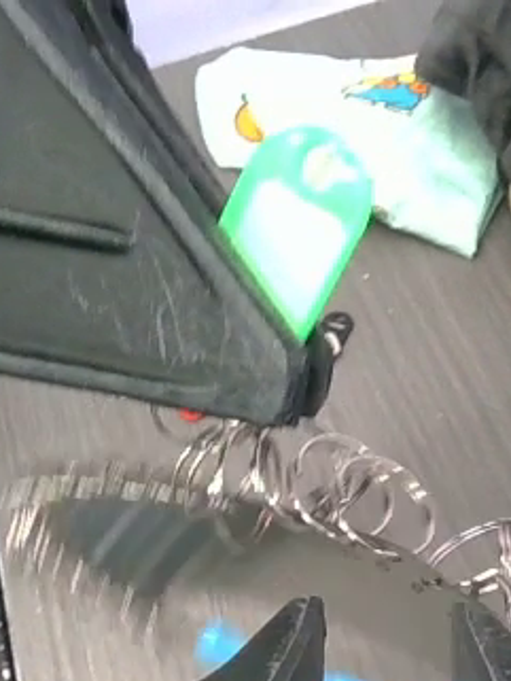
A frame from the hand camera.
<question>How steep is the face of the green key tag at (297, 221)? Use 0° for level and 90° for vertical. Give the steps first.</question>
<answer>Normal (right, down, forward): [-0.40, -0.02, -0.92]
Up: [-0.20, -0.60, -0.77]
Result: 37°</answer>
